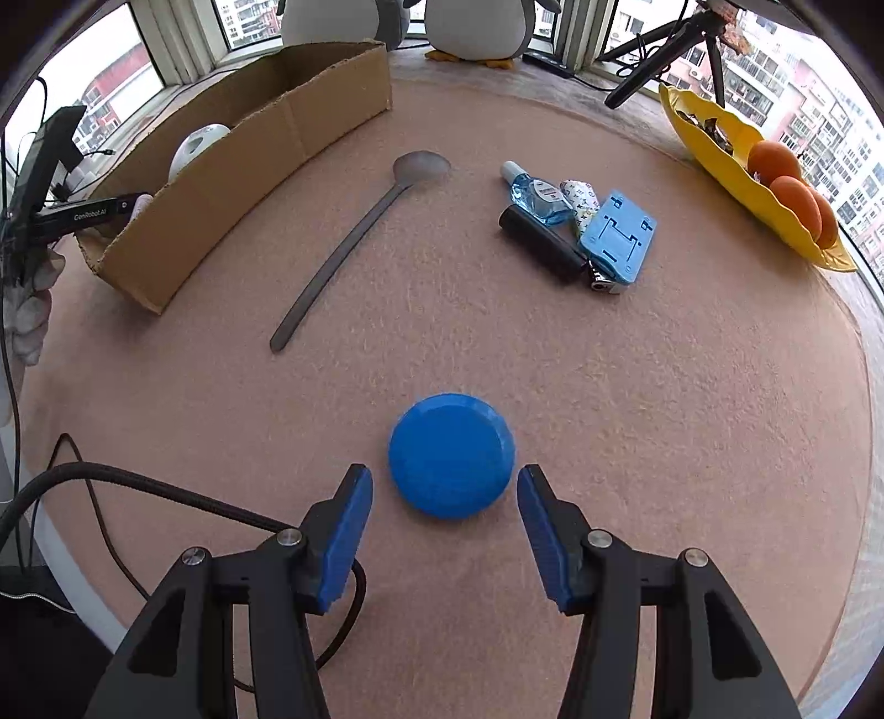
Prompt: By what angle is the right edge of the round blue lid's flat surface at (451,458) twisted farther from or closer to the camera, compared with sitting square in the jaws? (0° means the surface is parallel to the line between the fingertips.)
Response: 0°

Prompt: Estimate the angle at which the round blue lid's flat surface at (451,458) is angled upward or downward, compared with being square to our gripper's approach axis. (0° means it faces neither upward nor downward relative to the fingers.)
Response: upward by 31°

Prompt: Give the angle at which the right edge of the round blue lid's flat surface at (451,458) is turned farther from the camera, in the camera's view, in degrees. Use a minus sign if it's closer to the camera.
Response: 2

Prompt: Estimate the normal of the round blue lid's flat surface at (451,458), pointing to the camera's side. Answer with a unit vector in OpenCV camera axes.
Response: (0.00, -0.34, -0.94)

